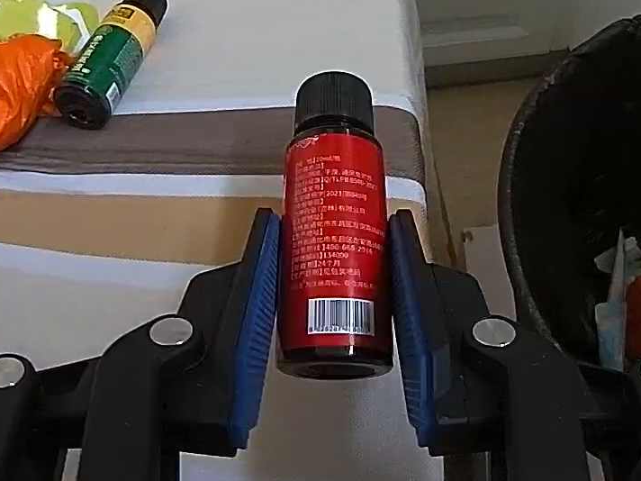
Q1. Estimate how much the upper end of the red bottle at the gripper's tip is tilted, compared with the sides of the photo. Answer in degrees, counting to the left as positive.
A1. 2

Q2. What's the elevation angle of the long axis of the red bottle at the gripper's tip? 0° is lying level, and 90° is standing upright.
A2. 6°.

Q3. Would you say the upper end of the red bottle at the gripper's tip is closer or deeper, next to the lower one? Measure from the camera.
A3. Deeper.

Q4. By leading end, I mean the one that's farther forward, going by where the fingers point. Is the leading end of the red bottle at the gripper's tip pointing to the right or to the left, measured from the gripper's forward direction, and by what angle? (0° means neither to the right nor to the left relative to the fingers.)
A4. Left by 2°.

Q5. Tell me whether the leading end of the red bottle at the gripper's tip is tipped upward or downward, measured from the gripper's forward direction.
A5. Up.

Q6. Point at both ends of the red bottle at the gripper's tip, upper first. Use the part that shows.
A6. (328, 71) and (338, 379)

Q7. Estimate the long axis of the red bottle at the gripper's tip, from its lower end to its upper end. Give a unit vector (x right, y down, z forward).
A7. x=-0.02, y=-0.91, z=0.41

